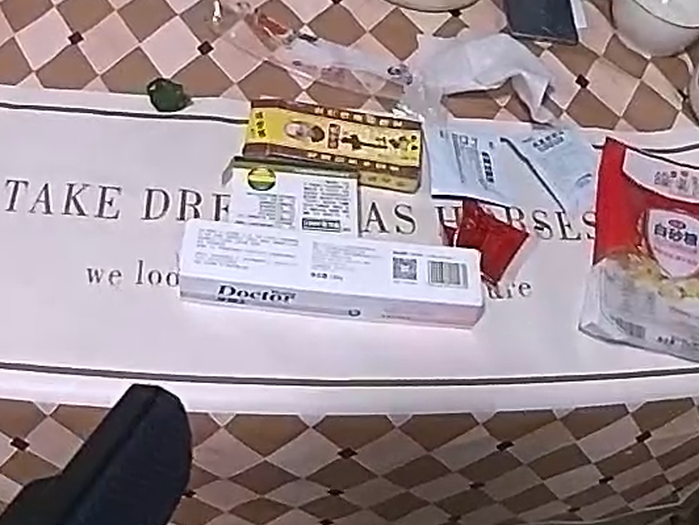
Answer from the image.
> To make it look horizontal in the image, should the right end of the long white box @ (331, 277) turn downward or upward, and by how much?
turn it up by 6 deg
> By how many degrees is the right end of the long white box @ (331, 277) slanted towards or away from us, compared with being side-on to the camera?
away by 2 deg
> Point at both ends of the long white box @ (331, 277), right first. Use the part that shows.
(484, 292) and (179, 258)
